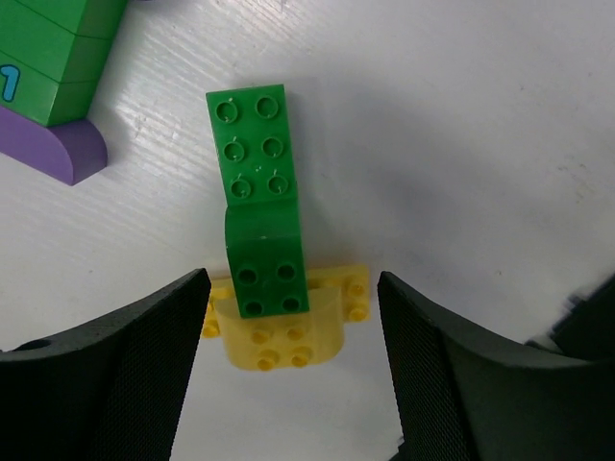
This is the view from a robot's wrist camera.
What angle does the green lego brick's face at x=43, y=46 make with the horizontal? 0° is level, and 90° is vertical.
3 degrees
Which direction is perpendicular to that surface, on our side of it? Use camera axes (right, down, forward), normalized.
x=0.08, y=0.40, z=-0.91
